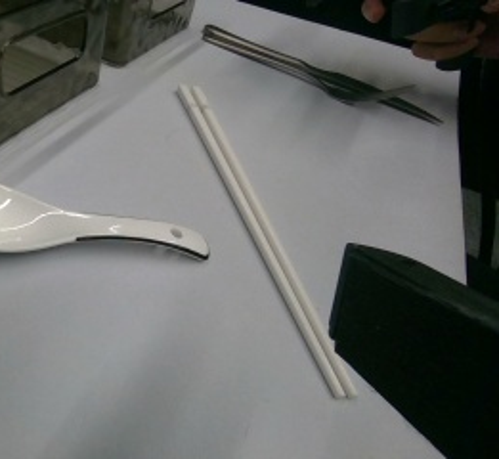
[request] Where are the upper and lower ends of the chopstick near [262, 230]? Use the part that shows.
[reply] [186, 82] and [346, 399]
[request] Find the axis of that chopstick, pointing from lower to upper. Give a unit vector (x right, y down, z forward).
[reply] x=-0.33, y=-0.74, z=0.58
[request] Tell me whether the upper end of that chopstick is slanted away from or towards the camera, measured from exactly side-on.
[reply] Away
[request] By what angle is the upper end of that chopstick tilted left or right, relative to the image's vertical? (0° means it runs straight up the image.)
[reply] 27 degrees left
